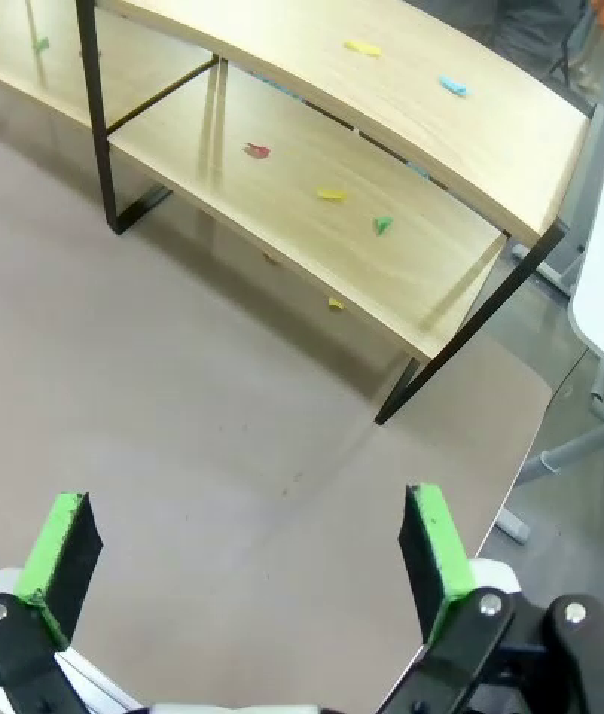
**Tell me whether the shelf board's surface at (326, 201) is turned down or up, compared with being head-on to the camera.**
Up

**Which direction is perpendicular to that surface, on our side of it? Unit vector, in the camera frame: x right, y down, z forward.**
[0.20, -0.42, -0.89]

